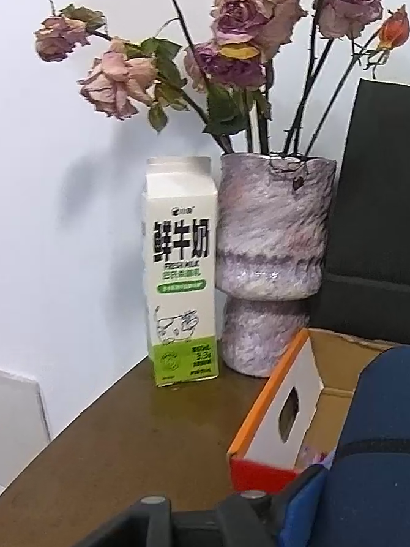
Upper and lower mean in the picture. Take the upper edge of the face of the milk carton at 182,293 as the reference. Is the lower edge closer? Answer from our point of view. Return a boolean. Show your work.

Normal (right, down, forward): (0.20, 0.23, -0.95)
Result: False

